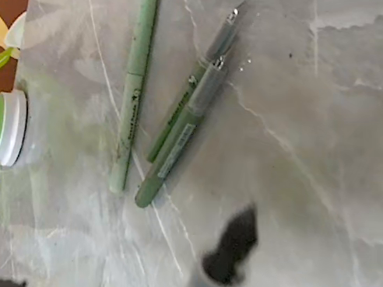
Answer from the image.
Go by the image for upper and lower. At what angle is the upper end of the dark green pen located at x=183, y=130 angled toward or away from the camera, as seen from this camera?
33° toward the camera
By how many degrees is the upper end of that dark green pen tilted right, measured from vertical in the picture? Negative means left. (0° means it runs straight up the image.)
30
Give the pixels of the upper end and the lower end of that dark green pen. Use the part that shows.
x=225, y=56 and x=139, y=207
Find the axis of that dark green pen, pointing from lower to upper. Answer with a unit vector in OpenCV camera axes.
[0.45, -0.71, -0.54]
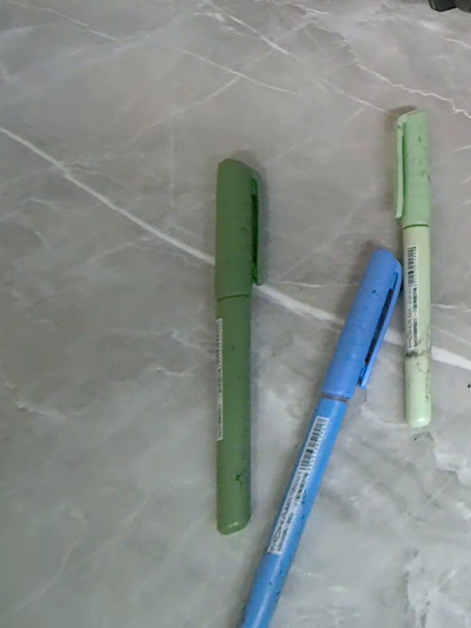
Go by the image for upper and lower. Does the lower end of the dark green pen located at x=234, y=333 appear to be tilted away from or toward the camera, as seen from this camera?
Toward the camera
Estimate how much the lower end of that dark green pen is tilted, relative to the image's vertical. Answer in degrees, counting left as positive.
2
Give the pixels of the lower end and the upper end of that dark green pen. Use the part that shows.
x=229, y=533 and x=239, y=158
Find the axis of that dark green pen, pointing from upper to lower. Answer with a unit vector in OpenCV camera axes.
[0.05, 0.98, -0.17]
